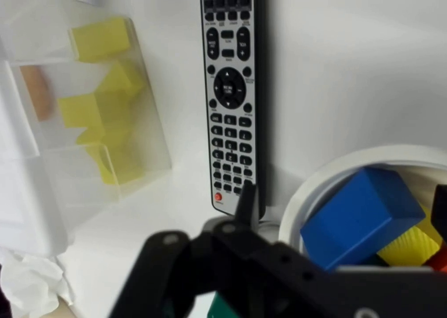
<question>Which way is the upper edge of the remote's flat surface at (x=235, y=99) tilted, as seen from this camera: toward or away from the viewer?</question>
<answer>toward</answer>
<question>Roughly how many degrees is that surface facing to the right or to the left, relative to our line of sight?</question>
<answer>40° left</answer>
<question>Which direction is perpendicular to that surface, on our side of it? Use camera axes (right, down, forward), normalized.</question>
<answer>(-0.66, 0.26, -0.70)</answer>
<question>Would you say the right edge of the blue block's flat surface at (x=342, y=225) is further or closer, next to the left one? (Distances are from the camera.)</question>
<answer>closer</answer>
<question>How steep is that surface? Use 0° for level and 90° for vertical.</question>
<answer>32°</answer>
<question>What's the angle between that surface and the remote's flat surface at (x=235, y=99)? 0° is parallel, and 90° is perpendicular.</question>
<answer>32°</answer>
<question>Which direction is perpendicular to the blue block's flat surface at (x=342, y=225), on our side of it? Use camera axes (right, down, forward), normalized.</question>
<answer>(-0.75, -0.28, -0.60)</answer>
